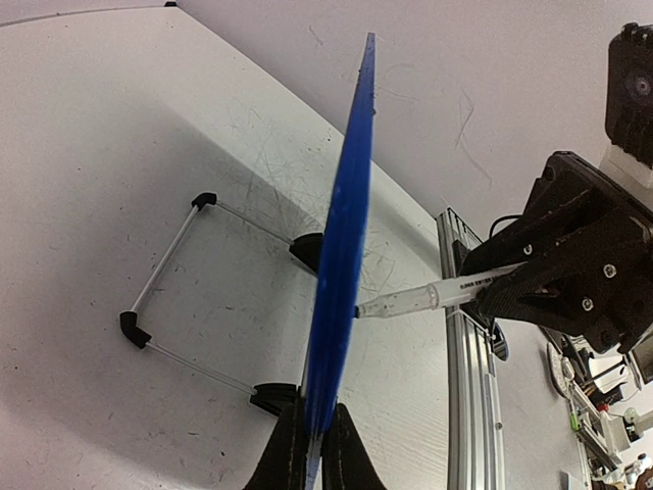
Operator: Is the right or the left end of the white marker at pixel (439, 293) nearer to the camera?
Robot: left
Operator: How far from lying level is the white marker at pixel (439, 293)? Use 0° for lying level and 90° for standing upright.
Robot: 41 degrees
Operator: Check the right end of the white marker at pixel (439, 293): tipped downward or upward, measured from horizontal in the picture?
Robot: up
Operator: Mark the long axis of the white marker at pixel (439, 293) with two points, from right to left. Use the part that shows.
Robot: (523, 268) and (355, 316)
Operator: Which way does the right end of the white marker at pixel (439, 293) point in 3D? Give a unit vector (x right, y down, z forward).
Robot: x=0.97, y=-0.21, z=0.11
